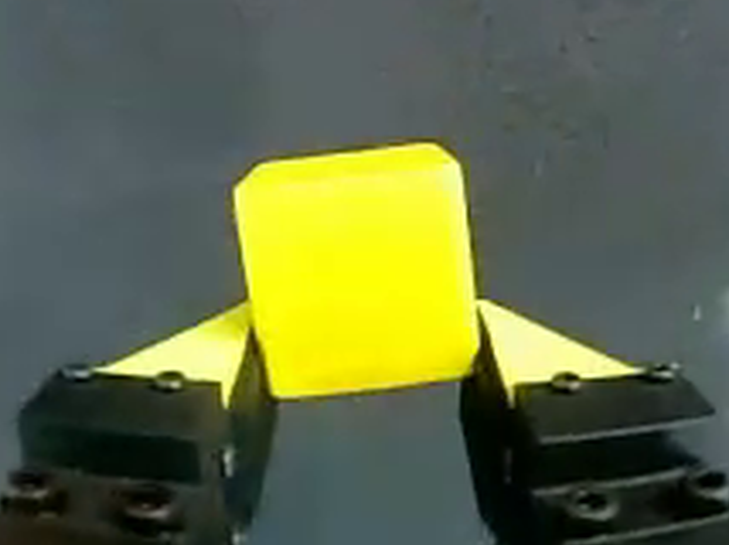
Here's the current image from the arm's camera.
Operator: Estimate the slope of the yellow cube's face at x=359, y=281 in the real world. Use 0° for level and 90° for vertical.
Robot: 5°.
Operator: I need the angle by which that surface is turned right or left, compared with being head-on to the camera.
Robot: 2° right.
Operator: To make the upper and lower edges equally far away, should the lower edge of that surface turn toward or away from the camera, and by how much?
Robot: Turn it 19° toward the camera.
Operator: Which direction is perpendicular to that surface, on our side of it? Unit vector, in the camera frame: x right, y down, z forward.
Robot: (0.04, 0.32, -0.95)
